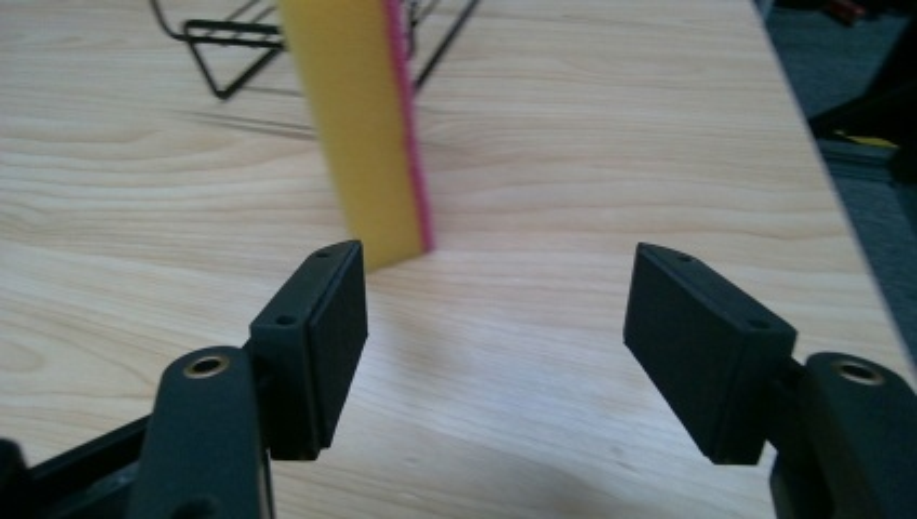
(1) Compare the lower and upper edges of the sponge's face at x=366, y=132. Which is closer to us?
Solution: Upper.
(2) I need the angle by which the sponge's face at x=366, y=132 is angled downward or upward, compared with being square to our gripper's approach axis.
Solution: Down by 31°.
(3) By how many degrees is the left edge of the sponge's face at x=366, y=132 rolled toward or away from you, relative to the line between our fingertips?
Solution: Toward by 18°.
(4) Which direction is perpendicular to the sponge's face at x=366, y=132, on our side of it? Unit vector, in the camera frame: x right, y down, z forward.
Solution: (0.31, 0.71, -0.63)
